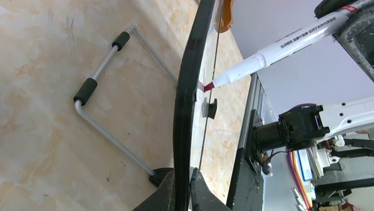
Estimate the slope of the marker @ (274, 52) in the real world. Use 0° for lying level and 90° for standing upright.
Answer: 70°
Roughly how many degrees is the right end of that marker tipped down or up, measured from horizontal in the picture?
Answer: 28° up
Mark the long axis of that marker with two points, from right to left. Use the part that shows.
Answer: (373, 0) and (203, 90)
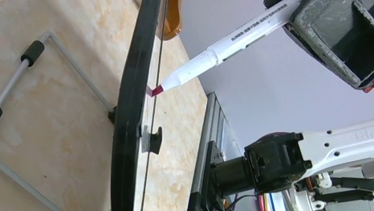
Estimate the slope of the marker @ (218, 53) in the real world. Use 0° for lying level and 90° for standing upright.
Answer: 56°
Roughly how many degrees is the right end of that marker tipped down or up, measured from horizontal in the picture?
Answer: 32° up
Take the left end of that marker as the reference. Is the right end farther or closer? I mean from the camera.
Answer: farther
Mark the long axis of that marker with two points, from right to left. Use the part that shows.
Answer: (301, 1) and (151, 94)
